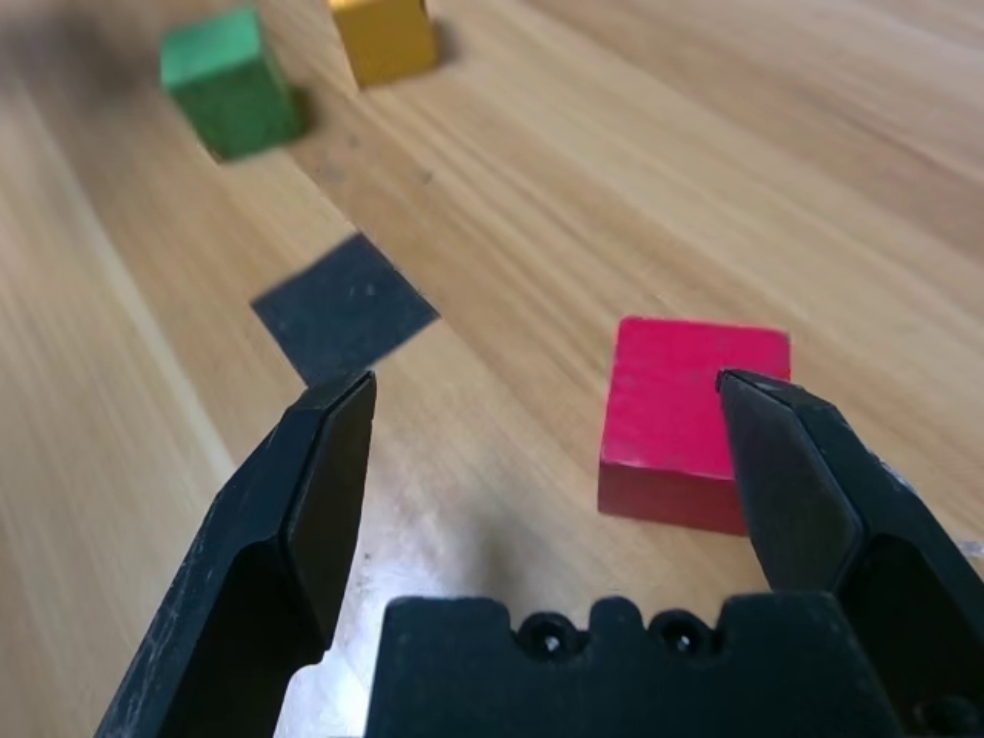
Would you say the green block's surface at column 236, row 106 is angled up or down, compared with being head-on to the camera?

Down

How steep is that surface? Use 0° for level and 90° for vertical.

89 degrees

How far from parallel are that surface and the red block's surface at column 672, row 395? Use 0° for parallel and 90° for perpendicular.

88 degrees

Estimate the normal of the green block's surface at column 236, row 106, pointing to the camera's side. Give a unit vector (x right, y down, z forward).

x=0.32, y=0.78, z=-0.54

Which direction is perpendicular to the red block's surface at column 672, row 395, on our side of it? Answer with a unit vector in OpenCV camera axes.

x=-0.13, y=-0.50, z=-0.85

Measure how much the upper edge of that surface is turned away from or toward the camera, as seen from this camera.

Away from the camera by 28 degrees

